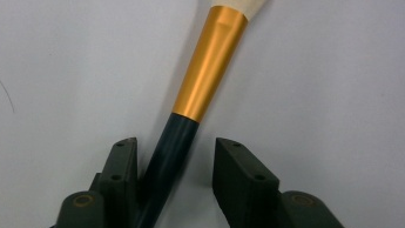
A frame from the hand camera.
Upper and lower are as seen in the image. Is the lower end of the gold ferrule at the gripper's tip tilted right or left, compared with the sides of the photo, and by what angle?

left by 23°

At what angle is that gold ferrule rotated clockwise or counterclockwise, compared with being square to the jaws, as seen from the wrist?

clockwise by 24°

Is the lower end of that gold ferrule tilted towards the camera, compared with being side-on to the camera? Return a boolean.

true

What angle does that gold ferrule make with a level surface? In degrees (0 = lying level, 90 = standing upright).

1°

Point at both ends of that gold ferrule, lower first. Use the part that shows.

(x=185, y=117) and (x=231, y=9)

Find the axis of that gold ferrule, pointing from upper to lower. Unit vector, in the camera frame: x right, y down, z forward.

[-0.38, 0.91, -0.13]

